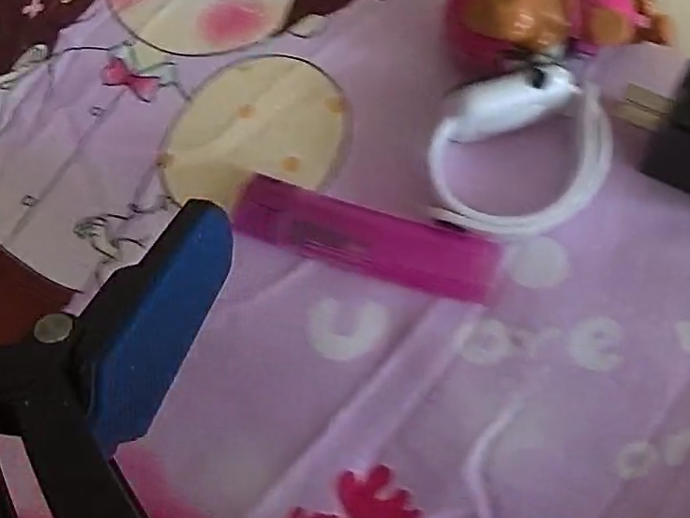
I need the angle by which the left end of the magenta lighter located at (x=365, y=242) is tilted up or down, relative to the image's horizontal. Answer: 18 degrees up
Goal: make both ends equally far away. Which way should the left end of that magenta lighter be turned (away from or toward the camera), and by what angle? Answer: Turn it 8 degrees toward the camera
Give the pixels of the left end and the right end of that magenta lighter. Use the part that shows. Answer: (x=237, y=197) and (x=495, y=279)
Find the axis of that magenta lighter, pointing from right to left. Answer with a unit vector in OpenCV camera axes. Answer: x=-0.94, y=-0.30, z=0.15
